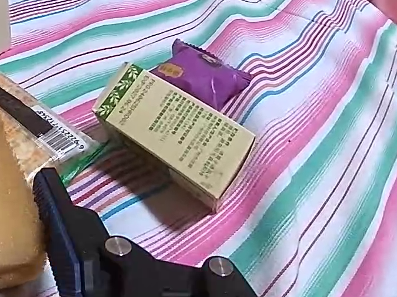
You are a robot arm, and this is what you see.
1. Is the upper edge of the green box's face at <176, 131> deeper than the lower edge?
yes
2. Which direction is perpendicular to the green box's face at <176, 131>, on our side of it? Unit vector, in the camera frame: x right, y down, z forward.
[0.02, -0.33, -0.94]
